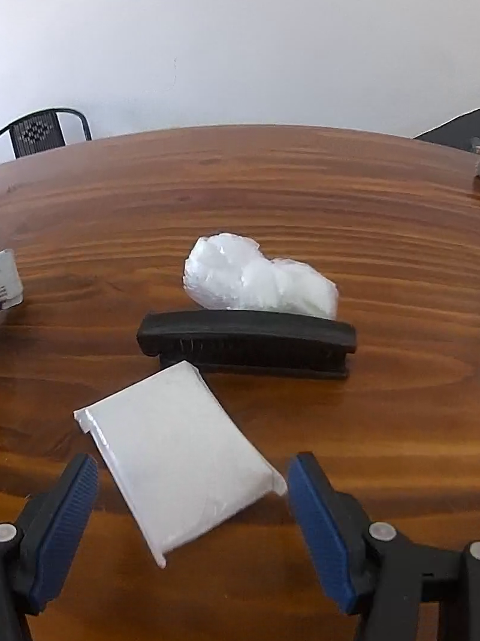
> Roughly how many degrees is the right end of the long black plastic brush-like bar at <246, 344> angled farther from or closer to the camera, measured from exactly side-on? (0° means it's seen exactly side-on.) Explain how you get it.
Ends: right <356, 352>; left <136, 338>
Axis, left to right (right, down, forward): [1.00, 0.05, -0.06]
Result: Closer by 2 degrees
